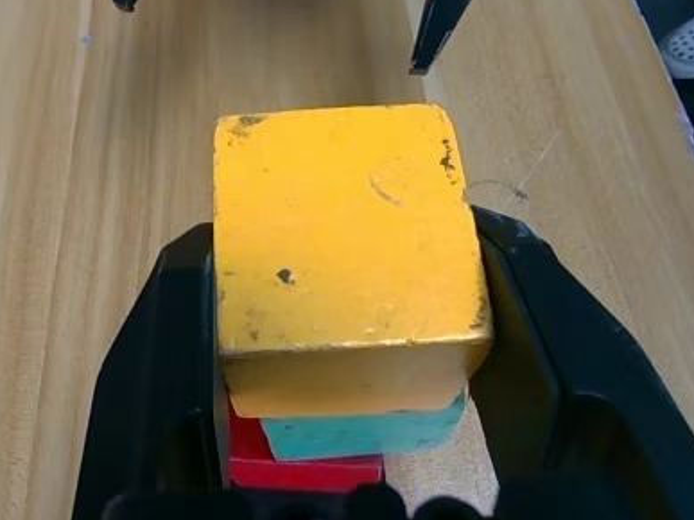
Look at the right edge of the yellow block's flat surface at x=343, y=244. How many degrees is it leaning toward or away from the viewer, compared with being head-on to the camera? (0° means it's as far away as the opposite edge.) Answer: Away from the viewer by 2 deg.
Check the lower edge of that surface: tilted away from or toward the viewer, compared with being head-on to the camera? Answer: Toward the viewer.
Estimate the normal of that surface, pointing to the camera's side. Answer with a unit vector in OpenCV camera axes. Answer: [0.04, -0.43, -0.90]
